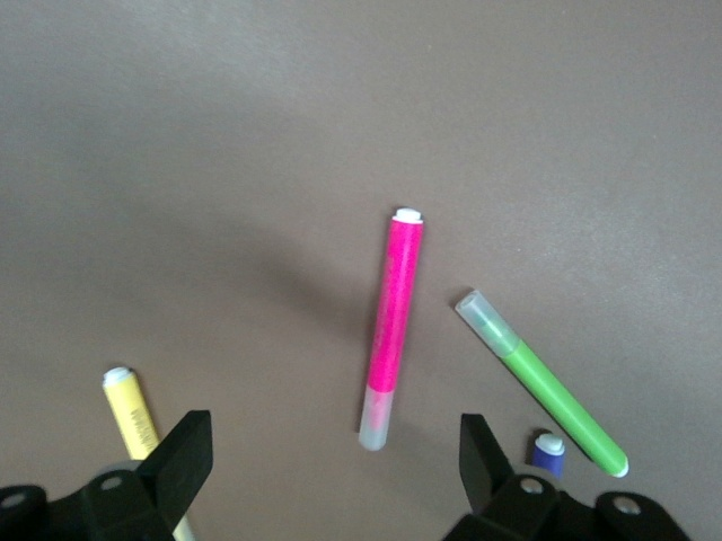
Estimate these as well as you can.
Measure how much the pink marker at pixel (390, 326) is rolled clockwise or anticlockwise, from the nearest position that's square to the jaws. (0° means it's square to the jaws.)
9° clockwise
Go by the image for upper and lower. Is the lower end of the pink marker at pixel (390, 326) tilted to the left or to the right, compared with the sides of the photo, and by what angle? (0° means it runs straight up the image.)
9° left
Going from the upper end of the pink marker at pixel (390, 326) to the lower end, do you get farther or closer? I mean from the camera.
farther
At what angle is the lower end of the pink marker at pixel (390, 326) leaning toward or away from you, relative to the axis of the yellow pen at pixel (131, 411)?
3° away
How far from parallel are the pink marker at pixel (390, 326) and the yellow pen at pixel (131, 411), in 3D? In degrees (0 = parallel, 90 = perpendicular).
23°
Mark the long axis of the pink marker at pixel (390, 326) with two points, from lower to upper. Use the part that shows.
(371, 450) and (408, 208)
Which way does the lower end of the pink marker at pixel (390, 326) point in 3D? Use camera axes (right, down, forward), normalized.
(-0.13, 0.97, 0.23)
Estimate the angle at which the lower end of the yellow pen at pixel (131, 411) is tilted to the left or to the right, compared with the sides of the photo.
22° right
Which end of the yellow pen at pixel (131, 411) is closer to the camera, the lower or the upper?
upper
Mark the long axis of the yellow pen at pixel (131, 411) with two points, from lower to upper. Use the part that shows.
(149, 456) and (114, 367)
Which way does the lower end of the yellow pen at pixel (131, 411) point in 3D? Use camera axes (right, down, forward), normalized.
(0.27, 0.95, 0.15)
